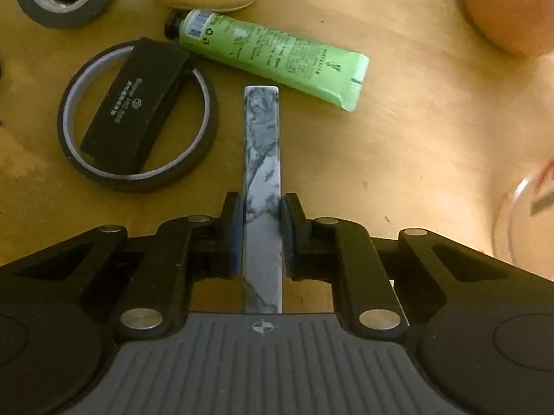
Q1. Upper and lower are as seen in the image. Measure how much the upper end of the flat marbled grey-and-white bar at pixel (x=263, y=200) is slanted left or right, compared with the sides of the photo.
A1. 0 degrees.

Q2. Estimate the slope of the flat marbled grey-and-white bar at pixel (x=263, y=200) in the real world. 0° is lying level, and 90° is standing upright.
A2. 6 degrees.

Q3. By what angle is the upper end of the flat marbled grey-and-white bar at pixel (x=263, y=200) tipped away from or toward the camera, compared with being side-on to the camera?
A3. 23 degrees away.

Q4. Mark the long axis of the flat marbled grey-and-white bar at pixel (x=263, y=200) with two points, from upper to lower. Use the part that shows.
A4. (x=263, y=85) and (x=262, y=313)

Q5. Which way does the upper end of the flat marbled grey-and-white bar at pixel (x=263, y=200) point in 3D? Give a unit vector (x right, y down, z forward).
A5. (-0.01, -0.94, 0.34)

